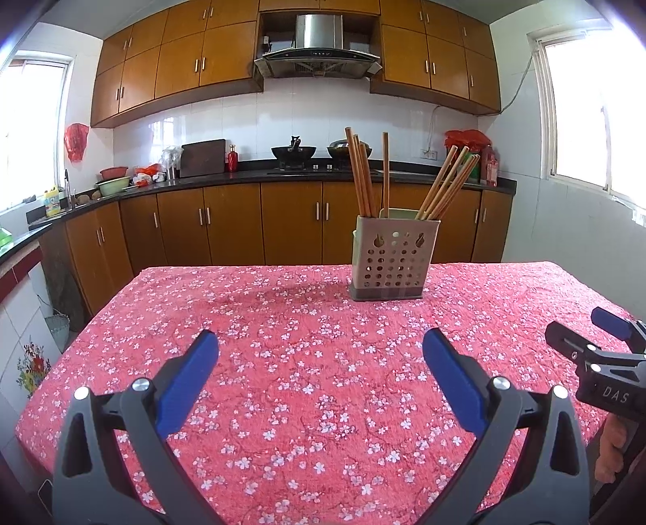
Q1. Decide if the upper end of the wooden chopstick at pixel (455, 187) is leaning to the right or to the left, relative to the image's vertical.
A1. to the right

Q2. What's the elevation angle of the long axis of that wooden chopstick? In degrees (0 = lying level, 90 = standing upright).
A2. 61°

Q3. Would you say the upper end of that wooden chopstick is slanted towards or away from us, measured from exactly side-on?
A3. towards us

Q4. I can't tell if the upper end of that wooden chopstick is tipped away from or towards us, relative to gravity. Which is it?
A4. towards us

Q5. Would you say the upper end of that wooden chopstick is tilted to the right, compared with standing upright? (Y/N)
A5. Y

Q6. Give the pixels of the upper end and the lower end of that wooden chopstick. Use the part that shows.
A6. (476, 153) and (433, 221)

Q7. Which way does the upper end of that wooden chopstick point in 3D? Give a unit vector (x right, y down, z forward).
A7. [0.26, -0.64, -0.73]

